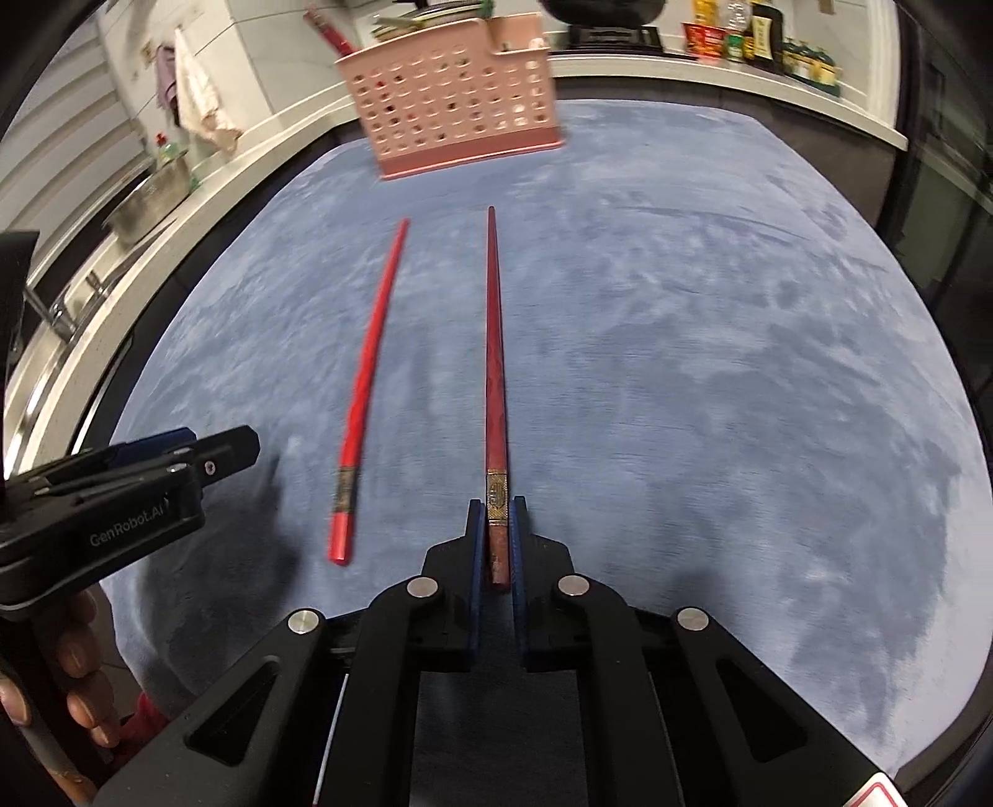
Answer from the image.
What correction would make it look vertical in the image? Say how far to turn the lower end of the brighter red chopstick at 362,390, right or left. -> Turn it 11 degrees right
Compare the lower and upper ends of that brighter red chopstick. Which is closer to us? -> The lower end
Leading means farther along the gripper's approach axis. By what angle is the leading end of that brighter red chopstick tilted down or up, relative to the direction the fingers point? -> 43 degrees up
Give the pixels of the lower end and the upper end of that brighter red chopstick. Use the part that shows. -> 338,565 and 405,218
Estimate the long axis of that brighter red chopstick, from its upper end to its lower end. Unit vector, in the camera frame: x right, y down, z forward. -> x=0.04, y=0.83, z=-0.56
